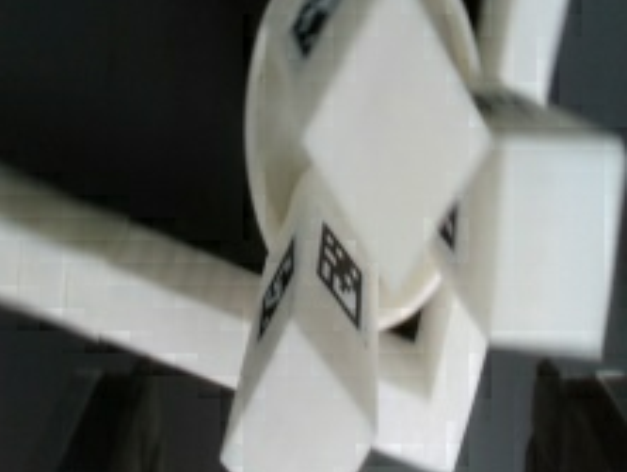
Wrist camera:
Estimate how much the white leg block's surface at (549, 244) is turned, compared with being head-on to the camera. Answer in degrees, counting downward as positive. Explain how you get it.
Normal (right, down, forward): x=-0.01, y=0.34, z=-0.94
Result: 22
